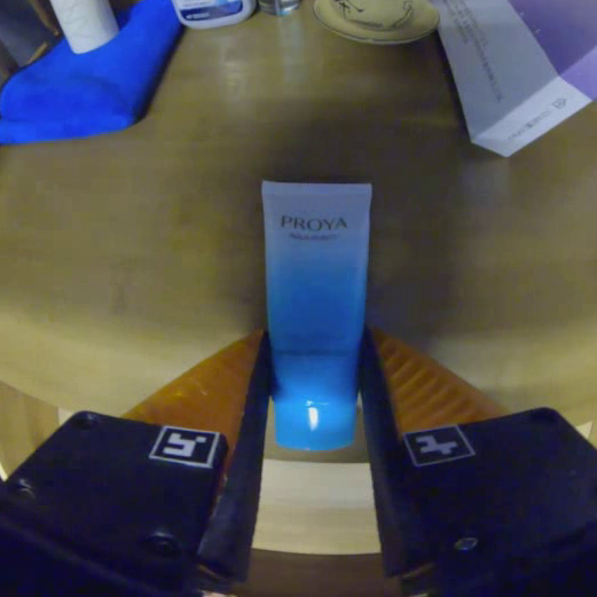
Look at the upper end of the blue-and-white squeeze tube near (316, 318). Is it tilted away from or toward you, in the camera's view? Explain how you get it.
Ends: upper (315, 182); lower (317, 449)
Axis, lower to upper (right, down, forward): x=-0.01, y=-0.98, z=-0.20
Result: toward me
